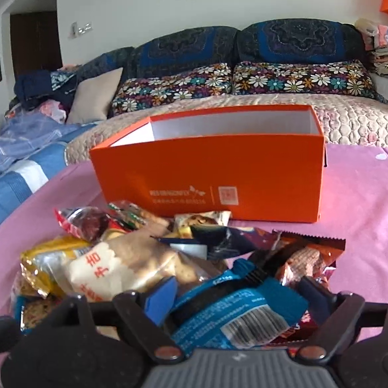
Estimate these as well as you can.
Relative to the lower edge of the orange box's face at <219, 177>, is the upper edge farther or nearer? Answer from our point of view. Nearer.
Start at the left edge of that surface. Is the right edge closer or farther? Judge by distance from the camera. Closer.
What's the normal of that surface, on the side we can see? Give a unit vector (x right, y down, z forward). (-0.34, 0.52, -0.79)
